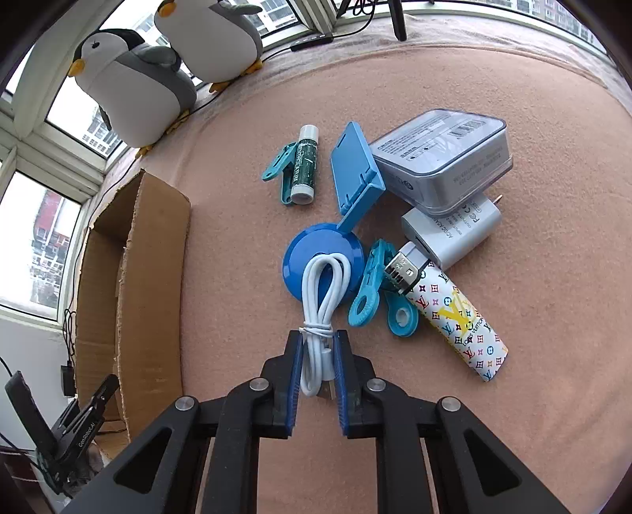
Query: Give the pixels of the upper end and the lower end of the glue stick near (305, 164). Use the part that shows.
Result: (309, 124) and (301, 204)
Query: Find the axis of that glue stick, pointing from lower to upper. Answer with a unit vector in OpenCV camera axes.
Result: (0.06, -0.95, 0.31)
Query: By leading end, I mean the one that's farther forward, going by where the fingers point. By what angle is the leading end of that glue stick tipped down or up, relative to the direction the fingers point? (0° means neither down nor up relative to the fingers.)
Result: 61 degrees up.
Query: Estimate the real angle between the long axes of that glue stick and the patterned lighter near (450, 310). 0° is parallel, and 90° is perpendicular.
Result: 44 degrees.
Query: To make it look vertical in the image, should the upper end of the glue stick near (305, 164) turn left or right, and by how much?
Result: Turn it 6 degrees left.
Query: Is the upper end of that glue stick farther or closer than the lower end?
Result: Farther.
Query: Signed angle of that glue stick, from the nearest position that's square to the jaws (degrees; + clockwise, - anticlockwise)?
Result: 4
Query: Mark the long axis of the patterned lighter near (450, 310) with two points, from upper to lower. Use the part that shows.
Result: (397, 252) and (499, 371)
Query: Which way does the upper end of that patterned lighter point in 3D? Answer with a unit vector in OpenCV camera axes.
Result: (-0.65, -0.70, 0.31)
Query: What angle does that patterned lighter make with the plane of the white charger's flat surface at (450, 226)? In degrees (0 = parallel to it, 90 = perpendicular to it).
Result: 11 degrees.
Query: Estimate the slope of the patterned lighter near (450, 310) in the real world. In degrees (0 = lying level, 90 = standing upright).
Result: 10 degrees.
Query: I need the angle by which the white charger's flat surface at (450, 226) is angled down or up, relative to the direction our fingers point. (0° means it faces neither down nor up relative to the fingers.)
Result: 31 degrees up.
